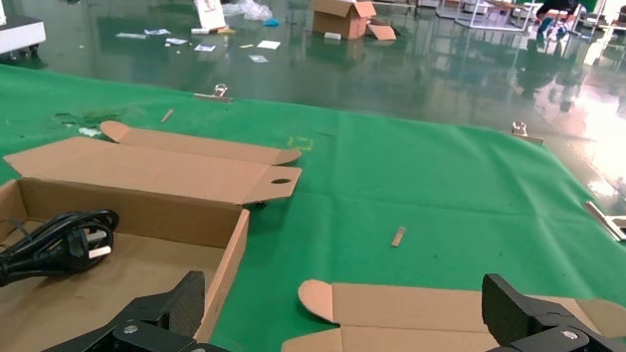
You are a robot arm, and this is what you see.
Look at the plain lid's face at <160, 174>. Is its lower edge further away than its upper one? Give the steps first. Normal (right, down, forward): x=0.11, y=-0.96, z=-0.27
Result: No.
